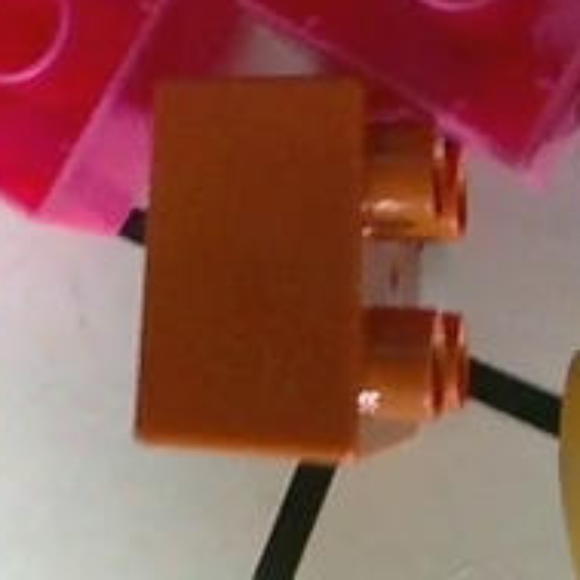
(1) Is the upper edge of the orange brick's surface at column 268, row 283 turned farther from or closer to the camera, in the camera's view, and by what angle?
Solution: 2 degrees farther
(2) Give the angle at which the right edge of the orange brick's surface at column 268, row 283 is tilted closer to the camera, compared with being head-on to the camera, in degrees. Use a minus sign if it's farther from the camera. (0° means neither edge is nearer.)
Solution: 16
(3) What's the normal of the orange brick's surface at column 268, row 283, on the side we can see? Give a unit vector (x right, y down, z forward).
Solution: (-0.25, -0.04, -0.97)
